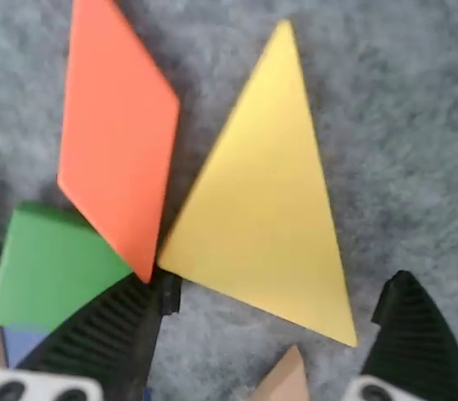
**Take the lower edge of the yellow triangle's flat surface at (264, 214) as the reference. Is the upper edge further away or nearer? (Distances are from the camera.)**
Nearer

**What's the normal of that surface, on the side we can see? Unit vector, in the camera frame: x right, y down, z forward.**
x=0.02, y=0.41, z=-0.91

